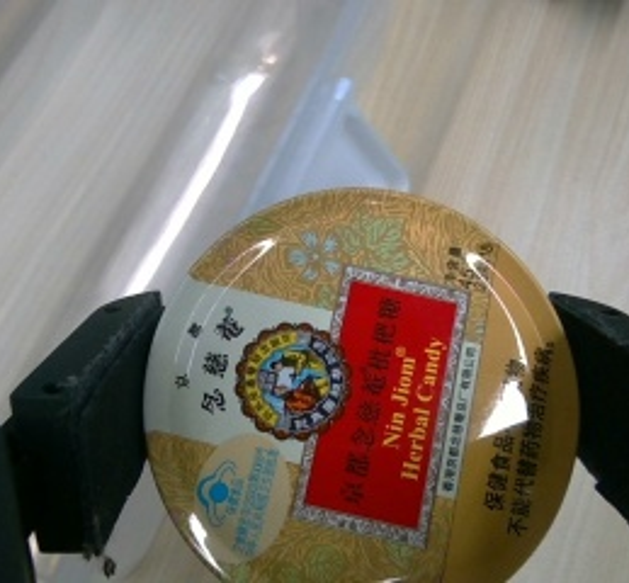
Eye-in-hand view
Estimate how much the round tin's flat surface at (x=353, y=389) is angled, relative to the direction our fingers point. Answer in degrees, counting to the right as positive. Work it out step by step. Normal (right, down, forward): [-0.01, -0.09, -1.00]
Fingers: [-0.01, -0.30, 0.95]
Result: -1
